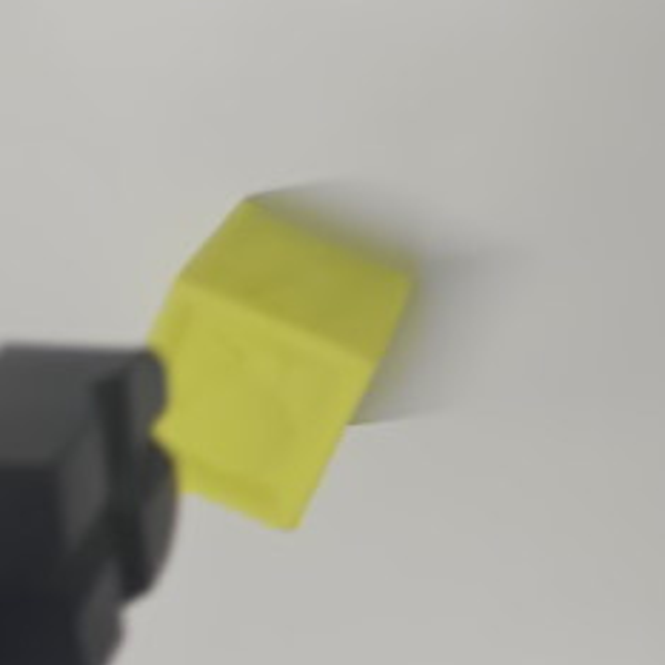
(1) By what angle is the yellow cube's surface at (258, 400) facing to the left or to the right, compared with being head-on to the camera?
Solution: Left by 14 deg
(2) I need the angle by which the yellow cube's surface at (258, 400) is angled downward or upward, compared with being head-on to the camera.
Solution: Down by 25 deg
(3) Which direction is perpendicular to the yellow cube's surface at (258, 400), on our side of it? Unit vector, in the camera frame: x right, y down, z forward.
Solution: x=-0.18, y=0.37, z=-0.91
